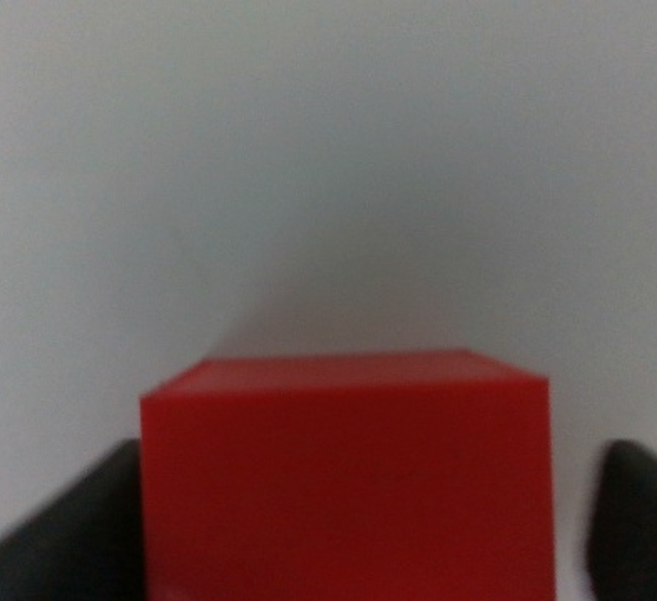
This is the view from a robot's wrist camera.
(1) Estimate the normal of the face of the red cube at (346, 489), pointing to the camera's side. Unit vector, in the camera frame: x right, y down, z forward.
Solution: [0.05, 0.02, -1.00]
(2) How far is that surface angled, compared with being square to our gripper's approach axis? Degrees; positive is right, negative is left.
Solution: 3
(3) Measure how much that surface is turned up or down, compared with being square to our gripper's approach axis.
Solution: 19 deg up
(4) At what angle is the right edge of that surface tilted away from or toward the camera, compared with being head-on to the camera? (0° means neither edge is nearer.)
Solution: 4 deg away
